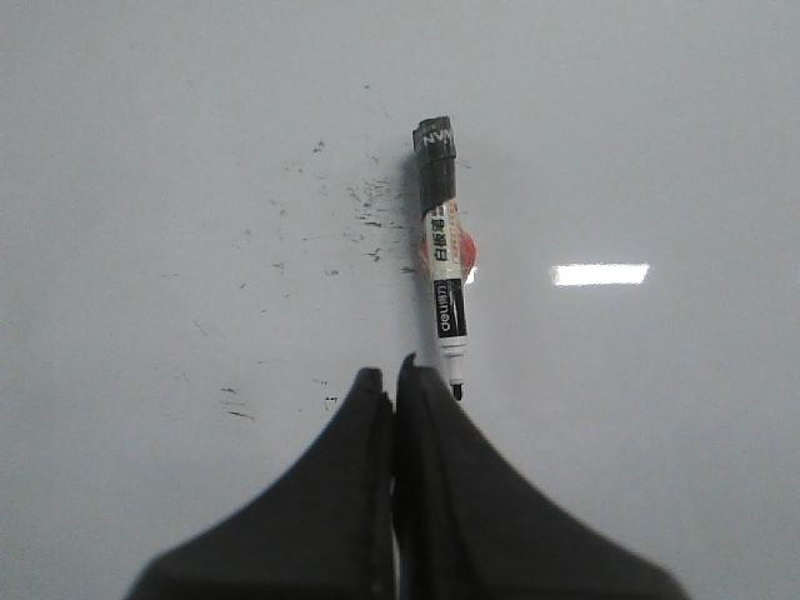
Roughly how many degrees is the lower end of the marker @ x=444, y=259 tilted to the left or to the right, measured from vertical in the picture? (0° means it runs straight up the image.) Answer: 6° to the right
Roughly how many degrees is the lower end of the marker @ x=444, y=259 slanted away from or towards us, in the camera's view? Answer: 4° towards us
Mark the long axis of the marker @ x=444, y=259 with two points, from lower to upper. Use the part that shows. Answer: x=459, y=399 and x=430, y=118
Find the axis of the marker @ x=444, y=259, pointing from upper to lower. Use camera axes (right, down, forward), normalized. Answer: (0.10, 1.00, -0.01)
